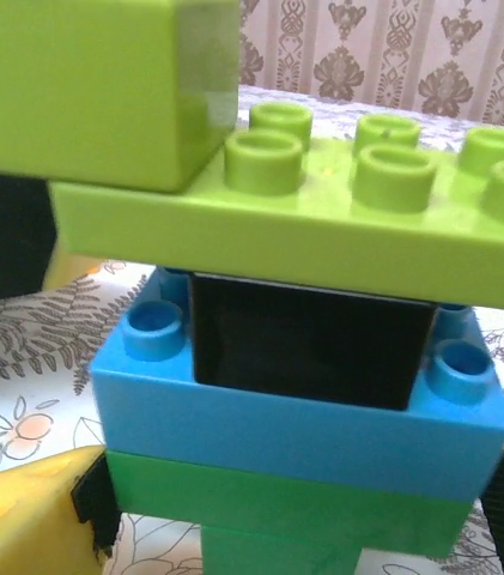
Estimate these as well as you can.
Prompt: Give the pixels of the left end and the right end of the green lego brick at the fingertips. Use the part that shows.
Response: (x=99, y=479) and (x=471, y=536)

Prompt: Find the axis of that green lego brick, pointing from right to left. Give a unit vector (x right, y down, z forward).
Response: x=-0.98, y=-0.15, z=0.10

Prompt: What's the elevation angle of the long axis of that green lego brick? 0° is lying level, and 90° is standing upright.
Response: 2 degrees.

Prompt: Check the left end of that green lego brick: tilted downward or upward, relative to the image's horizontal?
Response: Upward.

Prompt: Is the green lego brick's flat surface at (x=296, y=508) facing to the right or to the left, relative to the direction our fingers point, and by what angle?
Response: 5 degrees to the left.

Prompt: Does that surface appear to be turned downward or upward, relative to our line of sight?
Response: Downward.

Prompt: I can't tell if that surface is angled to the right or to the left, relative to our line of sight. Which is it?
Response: To the left.

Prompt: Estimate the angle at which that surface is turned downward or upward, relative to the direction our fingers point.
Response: 7 degrees downward.

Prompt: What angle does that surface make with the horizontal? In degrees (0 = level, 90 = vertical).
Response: 89 degrees.

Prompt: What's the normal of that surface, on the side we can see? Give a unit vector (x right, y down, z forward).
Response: x=-0.16, y=0.53, z=-0.83

